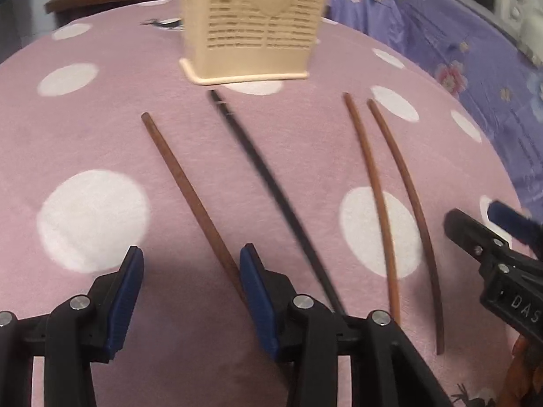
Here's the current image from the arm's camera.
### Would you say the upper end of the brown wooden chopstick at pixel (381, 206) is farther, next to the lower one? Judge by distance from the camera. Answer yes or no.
Yes.

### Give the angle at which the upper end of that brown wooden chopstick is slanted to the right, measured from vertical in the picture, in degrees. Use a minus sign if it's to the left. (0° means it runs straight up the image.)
-12

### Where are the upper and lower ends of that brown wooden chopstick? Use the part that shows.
(345, 92) and (394, 325)

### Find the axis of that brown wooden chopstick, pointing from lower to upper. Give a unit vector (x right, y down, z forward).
(0.05, -0.80, 0.59)

